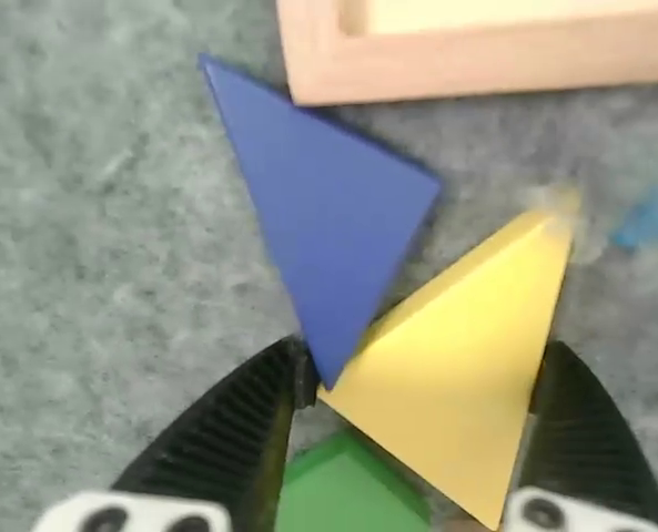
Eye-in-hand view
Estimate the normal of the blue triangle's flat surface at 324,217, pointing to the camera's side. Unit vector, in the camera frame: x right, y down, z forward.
(-0.10, 0.45, -0.89)

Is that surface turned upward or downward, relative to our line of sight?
Down.

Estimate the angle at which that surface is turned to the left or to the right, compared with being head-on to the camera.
6 degrees left.

